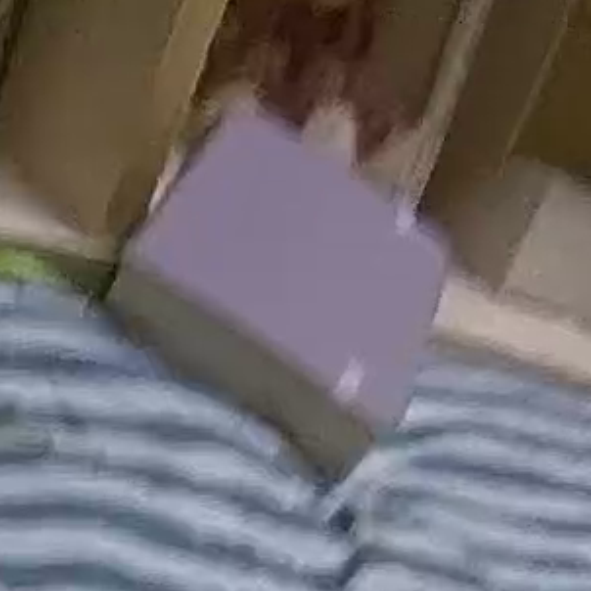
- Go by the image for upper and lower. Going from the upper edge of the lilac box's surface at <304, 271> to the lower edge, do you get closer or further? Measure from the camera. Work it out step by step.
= Normal (right, down, forward): (0.51, -0.67, -0.54)
Result: closer
